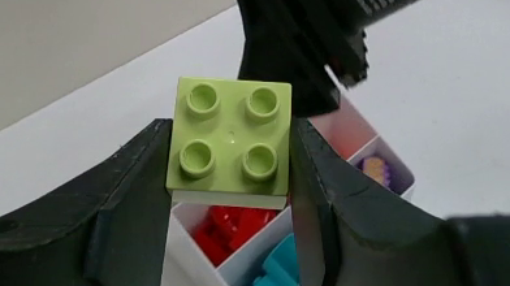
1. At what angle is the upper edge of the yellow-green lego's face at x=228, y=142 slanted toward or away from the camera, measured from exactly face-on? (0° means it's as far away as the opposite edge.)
17 degrees away
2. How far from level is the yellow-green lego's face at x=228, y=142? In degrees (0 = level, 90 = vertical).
23 degrees
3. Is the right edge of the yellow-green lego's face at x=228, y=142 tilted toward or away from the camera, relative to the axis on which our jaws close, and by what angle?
1 degree away
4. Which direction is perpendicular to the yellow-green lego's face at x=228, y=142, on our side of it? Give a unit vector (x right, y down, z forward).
x=0.03, y=-0.29, z=-0.96
